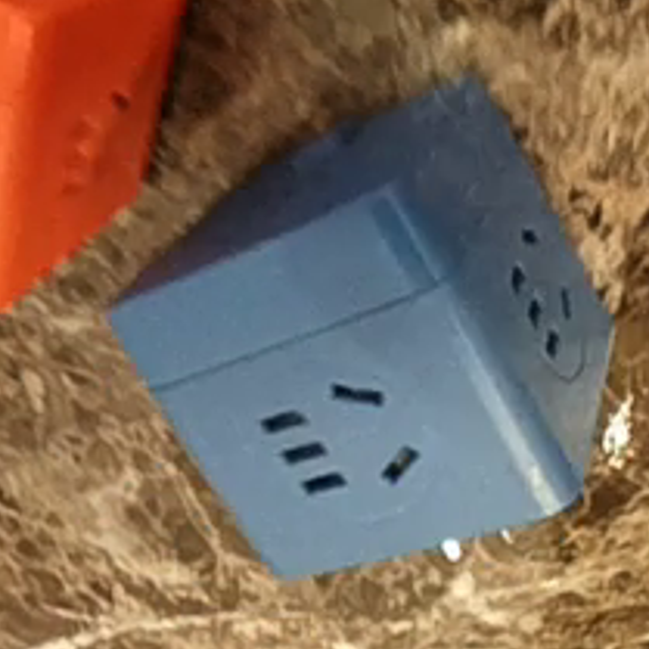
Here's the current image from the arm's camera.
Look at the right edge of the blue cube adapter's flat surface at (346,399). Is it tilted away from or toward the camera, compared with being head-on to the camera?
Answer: toward
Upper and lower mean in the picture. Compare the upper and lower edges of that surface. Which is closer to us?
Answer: upper
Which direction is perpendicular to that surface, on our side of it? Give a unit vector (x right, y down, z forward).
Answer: (-0.33, 0.47, -0.82)
